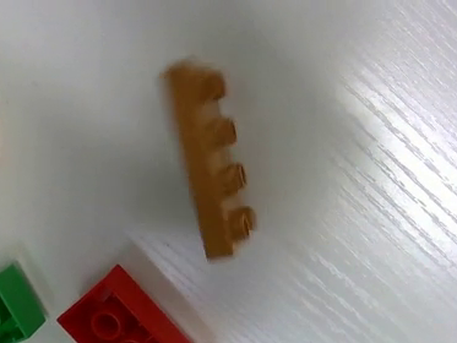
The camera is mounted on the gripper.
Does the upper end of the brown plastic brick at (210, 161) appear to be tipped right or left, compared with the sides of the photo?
Left
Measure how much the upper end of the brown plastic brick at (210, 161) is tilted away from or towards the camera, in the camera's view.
5 degrees towards
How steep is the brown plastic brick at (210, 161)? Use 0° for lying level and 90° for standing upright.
1 degree
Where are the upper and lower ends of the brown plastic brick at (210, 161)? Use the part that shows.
(185, 60) and (233, 255)
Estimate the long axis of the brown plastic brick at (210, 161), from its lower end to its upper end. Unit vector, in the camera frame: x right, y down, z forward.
x=-0.25, y=-0.96, z=-0.12
